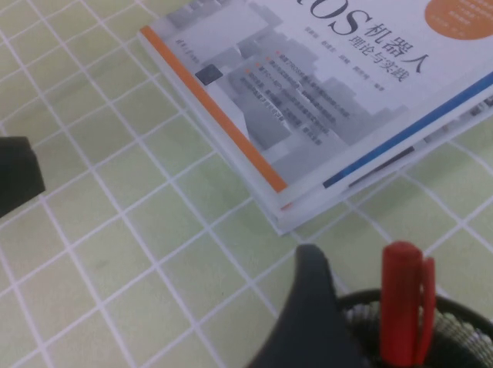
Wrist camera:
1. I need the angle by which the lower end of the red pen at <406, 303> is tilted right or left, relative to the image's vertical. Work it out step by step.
Ends: lower <405, 367>; upper <406, 242>
Result: 0°.
